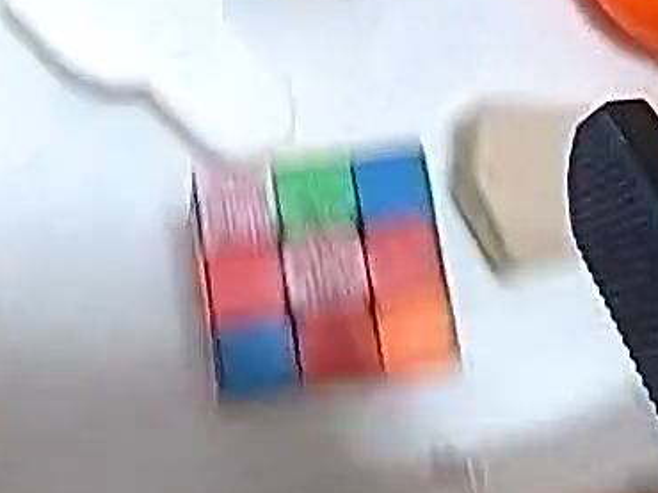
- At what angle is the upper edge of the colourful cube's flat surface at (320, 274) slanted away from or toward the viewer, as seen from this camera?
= 5 degrees away
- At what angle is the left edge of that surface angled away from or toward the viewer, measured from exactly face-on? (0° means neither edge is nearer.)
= 7 degrees toward
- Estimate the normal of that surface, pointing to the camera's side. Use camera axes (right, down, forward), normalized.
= (0.13, -0.12, -0.98)
